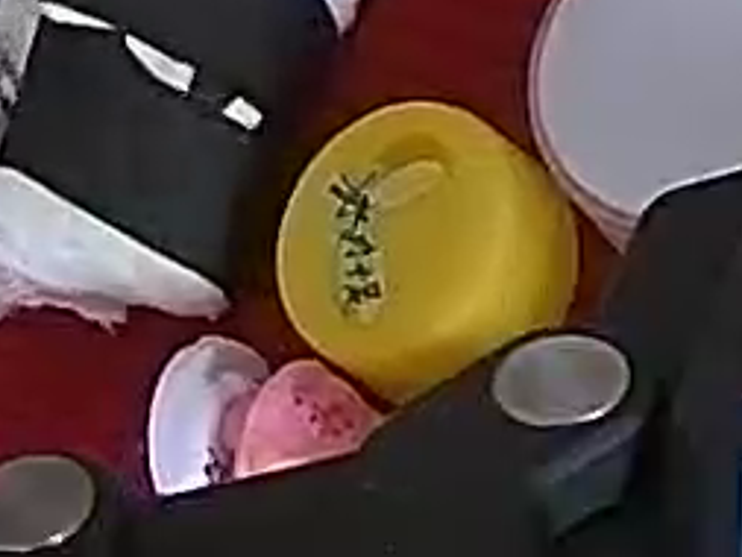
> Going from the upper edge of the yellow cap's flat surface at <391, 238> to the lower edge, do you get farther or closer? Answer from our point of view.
Closer.
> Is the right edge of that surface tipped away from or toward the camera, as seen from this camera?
Toward.
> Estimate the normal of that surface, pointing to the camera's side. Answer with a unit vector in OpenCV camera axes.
[-0.57, -0.37, -0.73]
